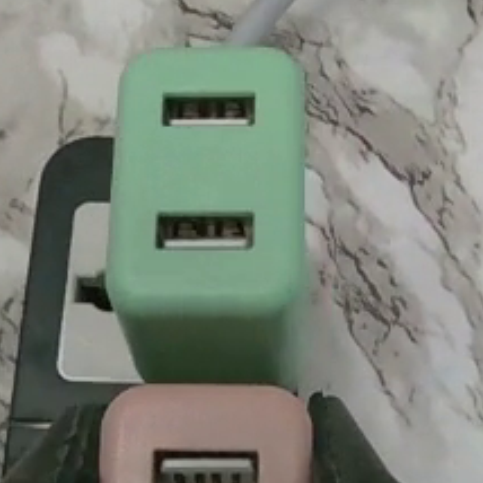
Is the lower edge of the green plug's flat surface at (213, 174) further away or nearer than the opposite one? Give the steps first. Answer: Normal (right, down, forward): [-0.04, -0.36, -0.93]
Result: Nearer
